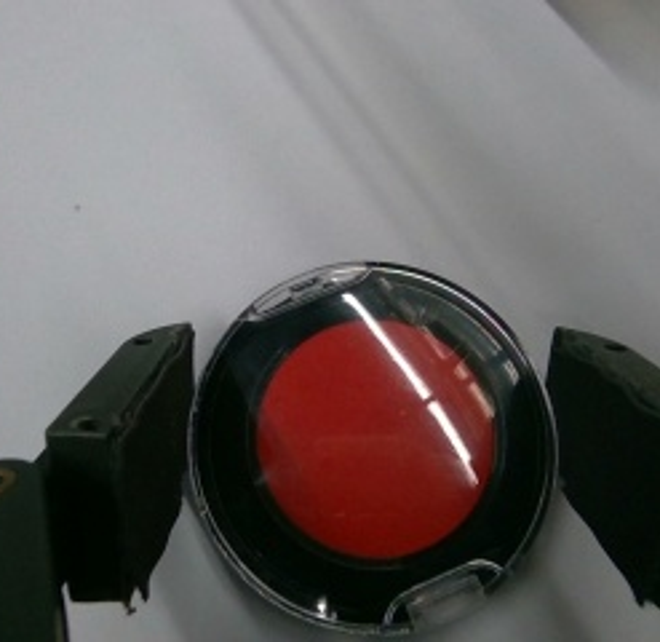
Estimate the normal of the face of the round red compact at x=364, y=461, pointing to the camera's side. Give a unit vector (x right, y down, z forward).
[0.03, -0.28, -0.96]
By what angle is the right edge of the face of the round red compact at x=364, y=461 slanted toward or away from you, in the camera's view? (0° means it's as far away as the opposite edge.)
away from me by 5 degrees
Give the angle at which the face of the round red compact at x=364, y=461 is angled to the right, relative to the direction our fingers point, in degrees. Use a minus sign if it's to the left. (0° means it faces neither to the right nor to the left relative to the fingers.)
-1
